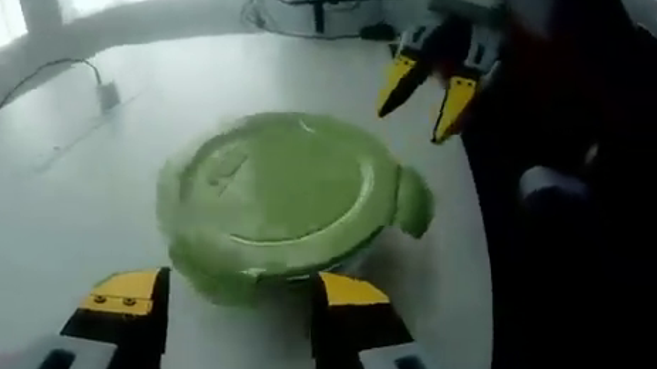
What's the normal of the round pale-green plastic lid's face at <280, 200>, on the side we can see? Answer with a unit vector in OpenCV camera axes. (0.01, -0.72, -0.70)
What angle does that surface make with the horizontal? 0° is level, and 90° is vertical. 4°
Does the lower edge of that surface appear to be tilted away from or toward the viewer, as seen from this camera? Toward the viewer
